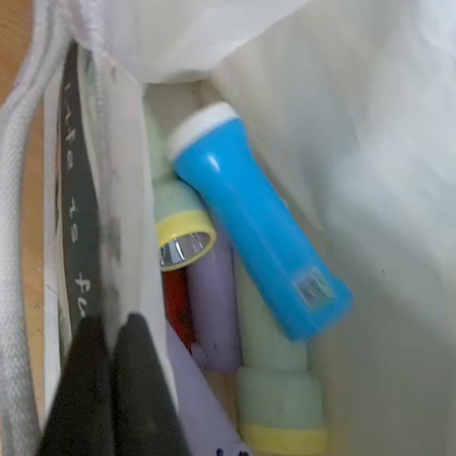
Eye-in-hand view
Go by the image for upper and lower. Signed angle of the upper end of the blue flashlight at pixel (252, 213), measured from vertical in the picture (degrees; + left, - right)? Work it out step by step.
Ends: upper (193, 114); lower (323, 331)
Result: 31
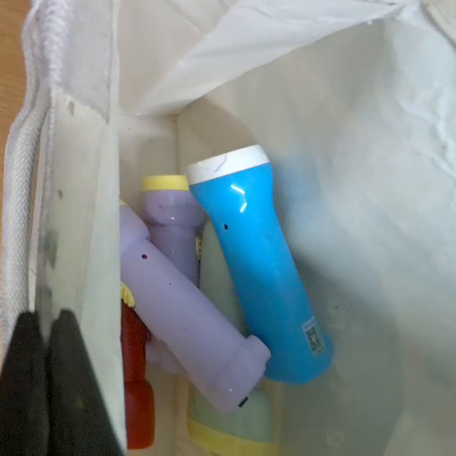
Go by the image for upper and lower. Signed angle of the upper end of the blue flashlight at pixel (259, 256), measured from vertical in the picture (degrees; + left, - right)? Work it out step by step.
Ends: upper (221, 154); lower (306, 382)
Result: 21
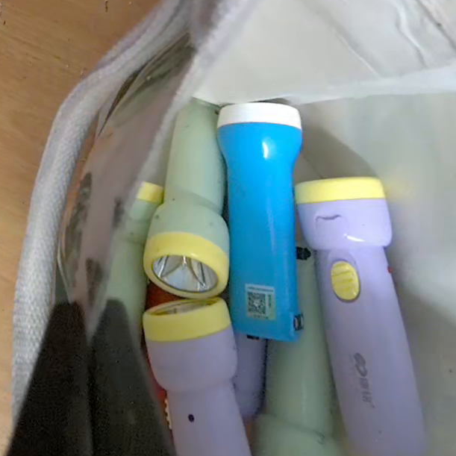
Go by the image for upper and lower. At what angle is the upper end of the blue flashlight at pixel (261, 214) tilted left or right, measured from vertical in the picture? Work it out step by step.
Ends: upper (259, 102); lower (264, 339)
Result: 1 degree left
